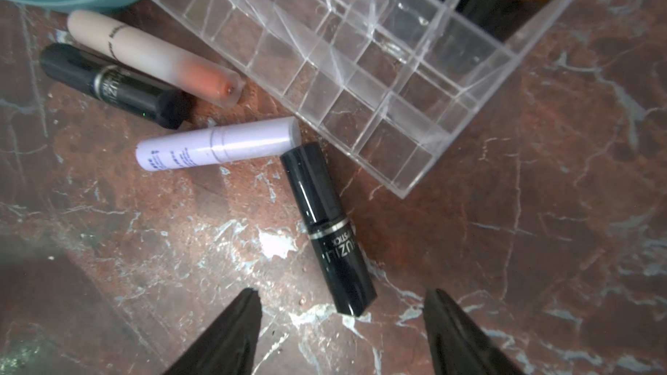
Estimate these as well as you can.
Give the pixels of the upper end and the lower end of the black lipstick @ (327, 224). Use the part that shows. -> (297, 146) and (362, 314)
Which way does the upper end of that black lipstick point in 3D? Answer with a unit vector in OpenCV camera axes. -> [-0.39, -0.92, -0.06]
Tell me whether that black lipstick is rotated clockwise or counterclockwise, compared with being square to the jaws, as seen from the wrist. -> counterclockwise
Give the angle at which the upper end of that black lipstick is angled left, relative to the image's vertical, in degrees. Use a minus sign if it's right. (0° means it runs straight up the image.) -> 21
